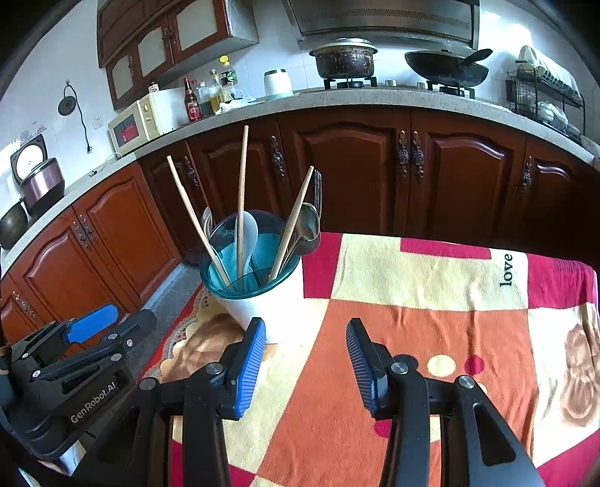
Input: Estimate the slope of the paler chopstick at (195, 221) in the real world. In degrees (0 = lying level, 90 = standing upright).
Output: 70 deg
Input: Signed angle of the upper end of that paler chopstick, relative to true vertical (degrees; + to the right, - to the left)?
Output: -1
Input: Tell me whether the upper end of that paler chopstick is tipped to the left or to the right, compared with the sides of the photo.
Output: left
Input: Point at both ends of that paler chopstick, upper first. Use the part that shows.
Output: (167, 155) and (228, 285)
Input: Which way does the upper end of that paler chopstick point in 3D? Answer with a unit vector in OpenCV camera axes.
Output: (-0.36, -0.89, -0.29)
